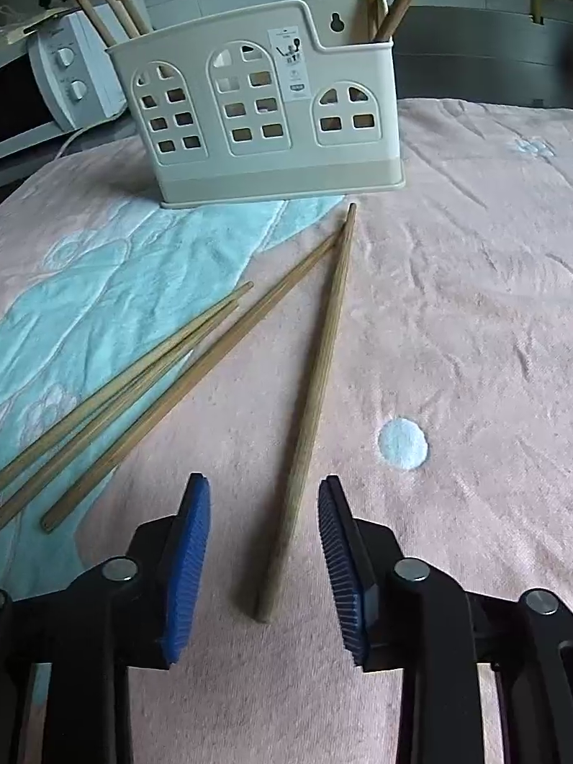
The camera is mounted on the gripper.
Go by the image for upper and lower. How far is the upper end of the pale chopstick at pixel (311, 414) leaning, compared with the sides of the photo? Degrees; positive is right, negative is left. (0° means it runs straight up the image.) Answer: 12
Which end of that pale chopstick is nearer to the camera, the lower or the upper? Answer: the lower end
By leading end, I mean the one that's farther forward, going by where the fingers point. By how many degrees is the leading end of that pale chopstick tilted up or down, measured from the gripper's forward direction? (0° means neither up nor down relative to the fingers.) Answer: 39 deg up
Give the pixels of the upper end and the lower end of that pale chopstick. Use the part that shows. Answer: (352, 203) and (261, 622)
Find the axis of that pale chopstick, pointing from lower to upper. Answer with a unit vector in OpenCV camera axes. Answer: [0.21, -0.79, 0.58]
